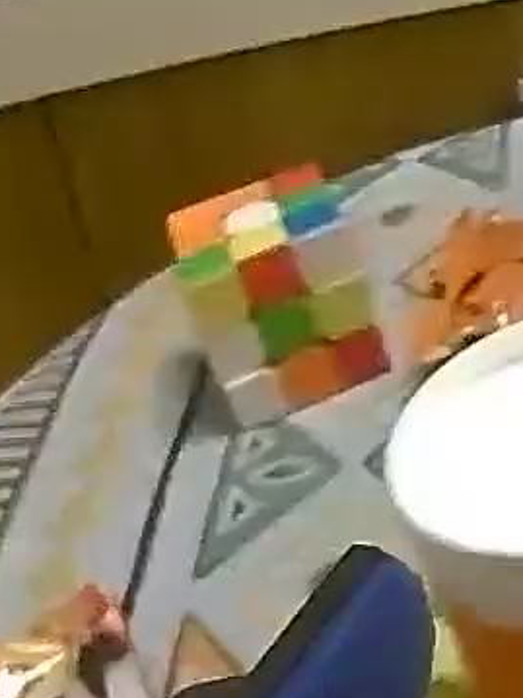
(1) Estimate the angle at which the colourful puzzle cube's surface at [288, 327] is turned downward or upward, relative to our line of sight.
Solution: Down by 25 degrees.
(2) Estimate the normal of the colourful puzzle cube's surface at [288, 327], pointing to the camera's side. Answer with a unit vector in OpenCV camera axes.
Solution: x=0.14, y=0.43, z=-0.89
